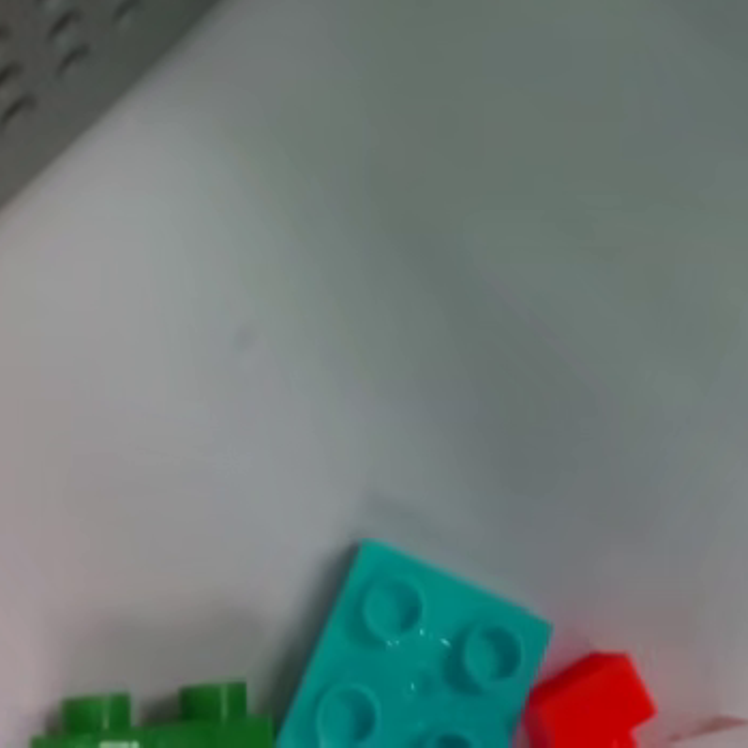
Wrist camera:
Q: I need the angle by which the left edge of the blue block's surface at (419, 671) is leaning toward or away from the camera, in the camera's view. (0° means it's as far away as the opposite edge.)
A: 7 degrees toward
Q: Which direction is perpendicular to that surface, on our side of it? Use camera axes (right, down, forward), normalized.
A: x=0.10, y=-0.22, z=-0.97
